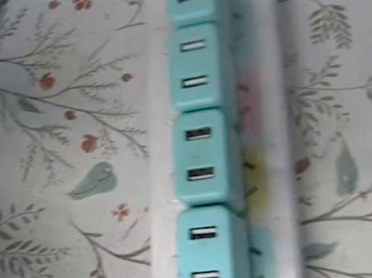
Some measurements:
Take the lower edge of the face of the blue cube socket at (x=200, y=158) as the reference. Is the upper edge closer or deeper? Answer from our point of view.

deeper

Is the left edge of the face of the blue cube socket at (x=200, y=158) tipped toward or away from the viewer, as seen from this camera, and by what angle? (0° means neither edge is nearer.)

away by 16 degrees

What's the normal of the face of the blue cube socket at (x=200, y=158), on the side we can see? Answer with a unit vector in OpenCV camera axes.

[-0.29, -0.32, -0.90]

